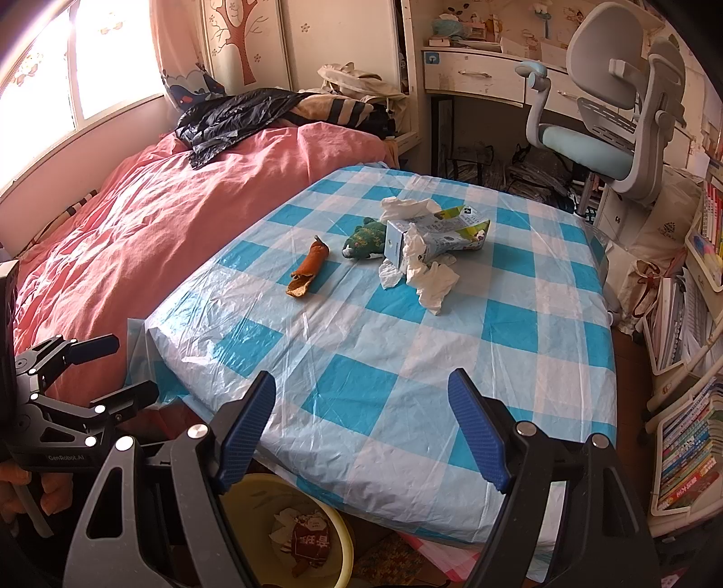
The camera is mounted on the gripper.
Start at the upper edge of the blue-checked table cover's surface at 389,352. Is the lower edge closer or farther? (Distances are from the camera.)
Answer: closer
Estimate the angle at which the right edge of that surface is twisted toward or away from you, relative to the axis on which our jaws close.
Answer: toward by 5 degrees
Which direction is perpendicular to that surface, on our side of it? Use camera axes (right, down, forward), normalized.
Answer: (-0.08, -0.73, -0.68)
